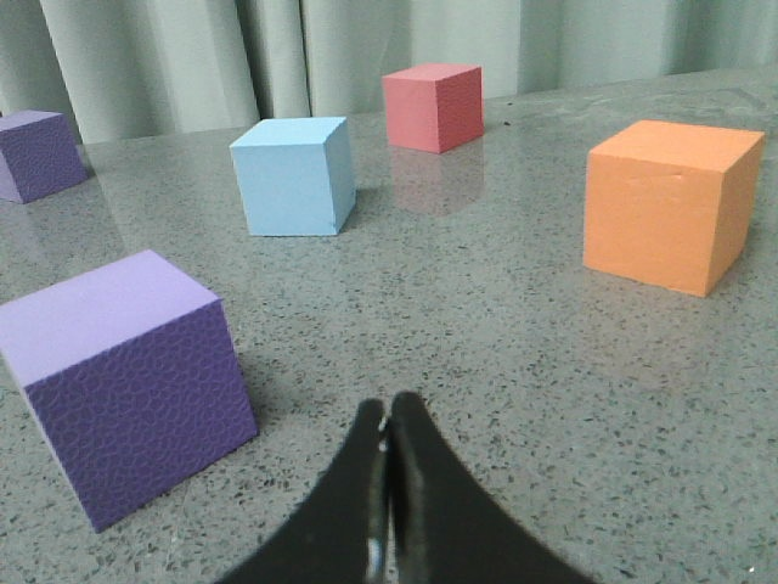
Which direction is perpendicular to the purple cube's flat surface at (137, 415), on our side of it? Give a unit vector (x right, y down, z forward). x=0.66, y=0.30, z=-0.69
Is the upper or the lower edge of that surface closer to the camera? the upper edge
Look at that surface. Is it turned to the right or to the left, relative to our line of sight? to the right
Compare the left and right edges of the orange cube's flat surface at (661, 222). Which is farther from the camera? the left edge
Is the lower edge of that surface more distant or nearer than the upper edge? more distant
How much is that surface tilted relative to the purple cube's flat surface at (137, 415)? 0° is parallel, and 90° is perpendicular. 84 deg
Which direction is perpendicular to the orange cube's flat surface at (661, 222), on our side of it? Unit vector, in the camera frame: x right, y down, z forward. x=-0.68, y=0.44, z=-0.59
